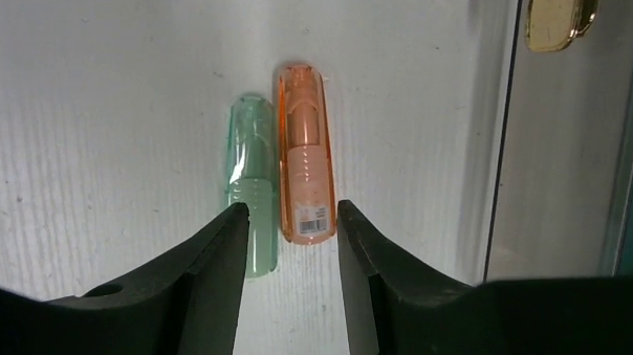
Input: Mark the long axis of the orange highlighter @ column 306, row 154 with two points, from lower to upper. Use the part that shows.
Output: column 312, row 244 and column 299, row 64
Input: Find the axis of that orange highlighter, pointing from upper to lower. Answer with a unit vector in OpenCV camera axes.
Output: (0.07, 0.98, 0.17)
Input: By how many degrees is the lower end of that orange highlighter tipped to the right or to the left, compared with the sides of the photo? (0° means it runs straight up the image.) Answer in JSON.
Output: {"direction": "right", "degrees": 4}
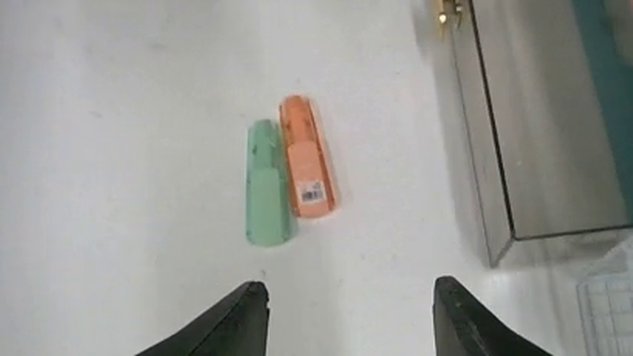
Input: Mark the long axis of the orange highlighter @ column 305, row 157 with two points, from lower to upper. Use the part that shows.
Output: column 317, row 217 and column 293, row 95
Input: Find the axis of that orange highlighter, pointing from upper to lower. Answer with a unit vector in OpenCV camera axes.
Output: (0.18, 0.88, -0.44)
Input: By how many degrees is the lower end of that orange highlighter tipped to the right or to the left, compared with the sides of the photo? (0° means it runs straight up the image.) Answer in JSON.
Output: {"direction": "right", "degrees": 11}
